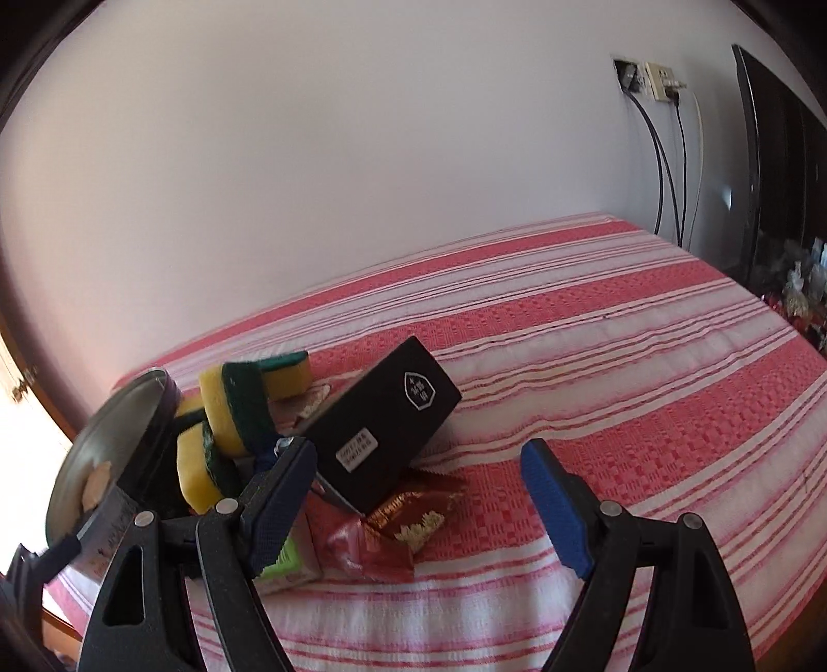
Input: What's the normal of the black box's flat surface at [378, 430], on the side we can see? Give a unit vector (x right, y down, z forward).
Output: [0.50, -0.34, -0.79]
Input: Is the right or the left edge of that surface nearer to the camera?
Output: left
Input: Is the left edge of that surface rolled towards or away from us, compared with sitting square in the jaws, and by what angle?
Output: 31 degrees towards
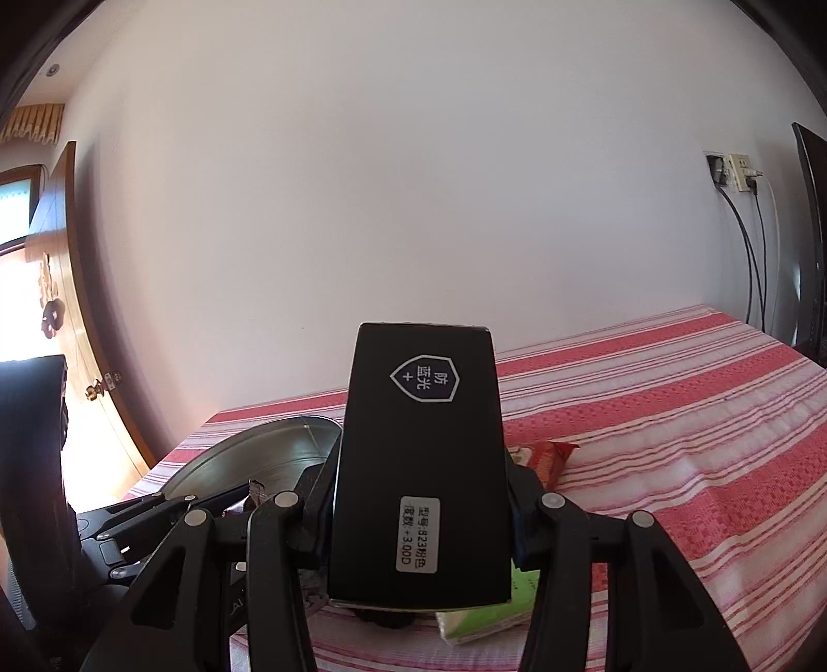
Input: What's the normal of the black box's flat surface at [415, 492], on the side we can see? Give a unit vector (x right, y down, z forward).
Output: [0.04, -0.67, -0.74]
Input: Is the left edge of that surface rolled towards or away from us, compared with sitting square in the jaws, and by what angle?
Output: 2 degrees towards
